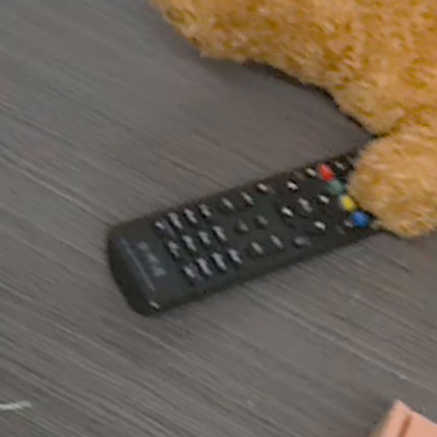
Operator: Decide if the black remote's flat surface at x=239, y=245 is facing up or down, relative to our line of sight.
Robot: up
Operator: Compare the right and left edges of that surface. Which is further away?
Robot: right
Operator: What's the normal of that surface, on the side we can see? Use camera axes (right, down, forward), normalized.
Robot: [0.36, -0.64, -0.68]
